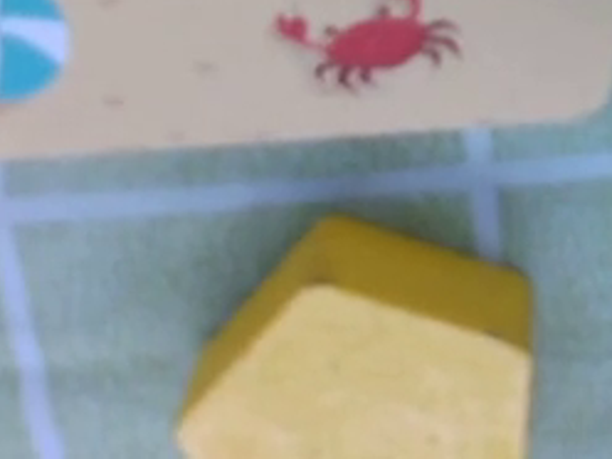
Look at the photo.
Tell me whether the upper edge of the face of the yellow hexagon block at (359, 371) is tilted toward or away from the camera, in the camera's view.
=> Toward
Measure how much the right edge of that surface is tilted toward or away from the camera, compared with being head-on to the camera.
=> Toward by 7°
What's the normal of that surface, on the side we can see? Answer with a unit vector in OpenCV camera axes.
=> (-0.13, 0.55, -0.82)
